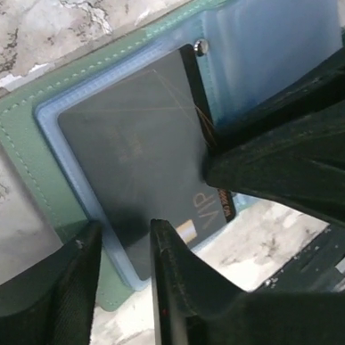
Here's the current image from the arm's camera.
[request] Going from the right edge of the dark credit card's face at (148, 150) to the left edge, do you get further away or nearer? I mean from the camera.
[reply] Nearer.
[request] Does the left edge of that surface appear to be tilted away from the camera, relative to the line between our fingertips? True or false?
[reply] False.
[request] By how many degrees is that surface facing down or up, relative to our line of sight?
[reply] 18° down.
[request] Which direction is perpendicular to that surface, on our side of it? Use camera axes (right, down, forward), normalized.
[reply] (0.53, 0.33, -0.79)
